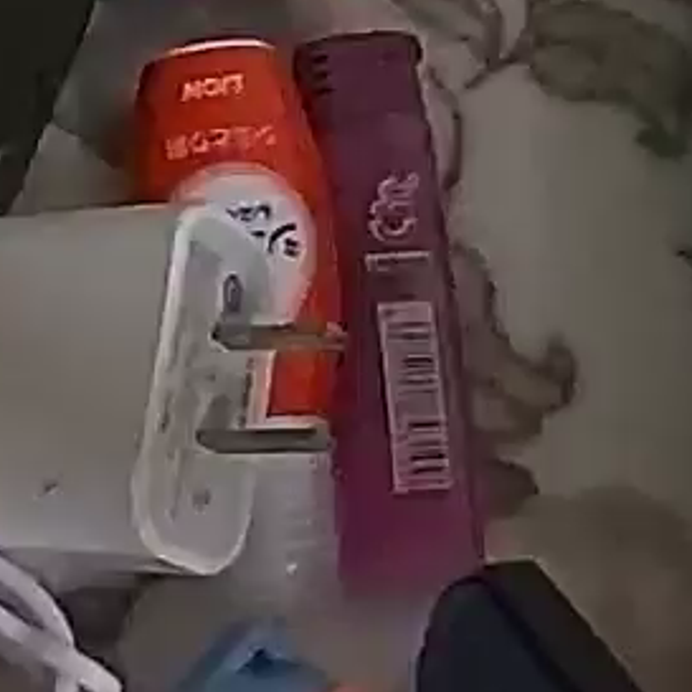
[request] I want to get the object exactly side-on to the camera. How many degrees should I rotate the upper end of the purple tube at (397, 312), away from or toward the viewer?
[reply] Turn it 17° toward the viewer.
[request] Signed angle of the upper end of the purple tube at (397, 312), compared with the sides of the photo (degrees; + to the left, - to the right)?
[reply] 5
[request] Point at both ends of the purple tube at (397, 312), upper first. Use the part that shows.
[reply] (366, 30) and (415, 595)
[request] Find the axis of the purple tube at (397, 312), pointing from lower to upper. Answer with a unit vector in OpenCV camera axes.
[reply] (-0.08, -0.96, 0.26)
